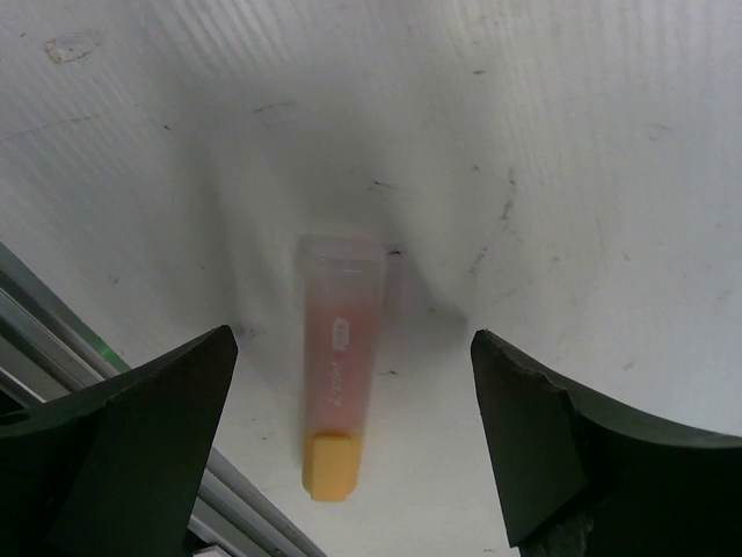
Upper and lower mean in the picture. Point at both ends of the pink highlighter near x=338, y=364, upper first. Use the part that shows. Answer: x=347, y=238 and x=328, y=501
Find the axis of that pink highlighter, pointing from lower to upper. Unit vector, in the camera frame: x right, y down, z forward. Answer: [0.09, -0.92, -0.39]
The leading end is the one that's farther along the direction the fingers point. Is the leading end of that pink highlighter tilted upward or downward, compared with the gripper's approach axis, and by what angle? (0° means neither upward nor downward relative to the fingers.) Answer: up by 63 degrees
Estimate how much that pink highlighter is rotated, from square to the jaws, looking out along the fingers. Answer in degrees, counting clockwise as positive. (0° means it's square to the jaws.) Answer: 6
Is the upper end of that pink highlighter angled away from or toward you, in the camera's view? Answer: toward
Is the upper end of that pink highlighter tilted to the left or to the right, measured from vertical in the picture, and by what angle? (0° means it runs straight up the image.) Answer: right by 4 degrees
